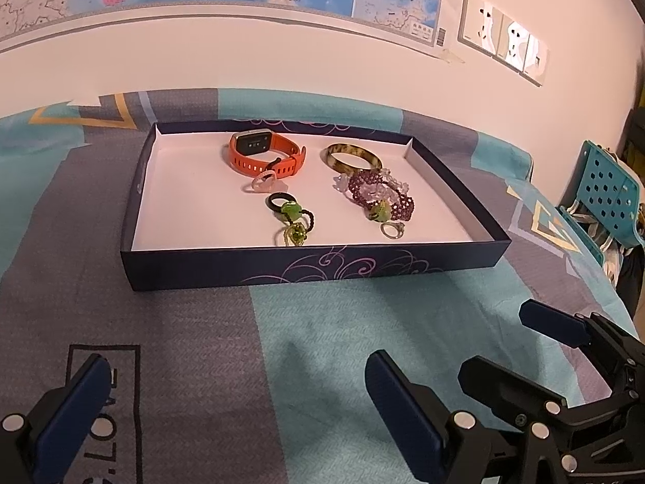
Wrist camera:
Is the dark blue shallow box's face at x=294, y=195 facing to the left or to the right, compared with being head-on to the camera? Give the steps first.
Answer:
Normal (right, down, forward): (0.25, -0.72, -0.65)
Result: Right
